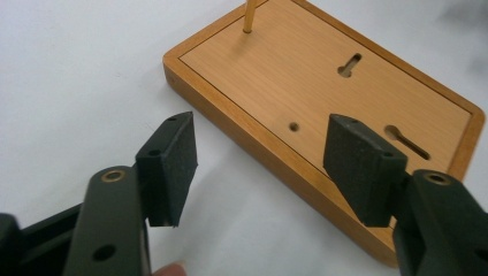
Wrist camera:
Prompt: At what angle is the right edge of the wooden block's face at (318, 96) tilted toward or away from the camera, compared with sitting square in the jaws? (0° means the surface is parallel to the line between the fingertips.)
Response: 7 deg away from the camera.

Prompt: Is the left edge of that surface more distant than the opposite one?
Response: No.

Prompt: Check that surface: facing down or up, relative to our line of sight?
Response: Up.

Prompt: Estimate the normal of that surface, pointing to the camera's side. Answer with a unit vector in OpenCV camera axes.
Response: x=0.12, y=-0.45, z=-0.89

